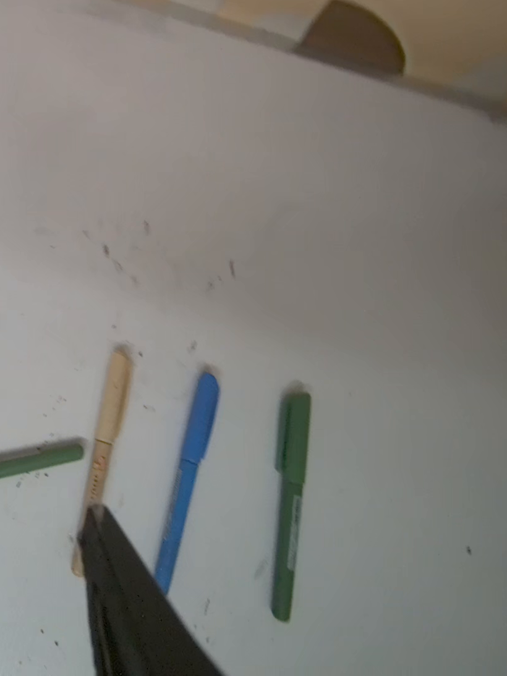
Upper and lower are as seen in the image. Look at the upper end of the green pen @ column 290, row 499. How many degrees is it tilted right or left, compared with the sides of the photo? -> right by 3 degrees
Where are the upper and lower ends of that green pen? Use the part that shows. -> column 296, row 391 and column 283, row 622
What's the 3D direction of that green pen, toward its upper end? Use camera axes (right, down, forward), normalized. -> (0.09, -0.97, 0.21)
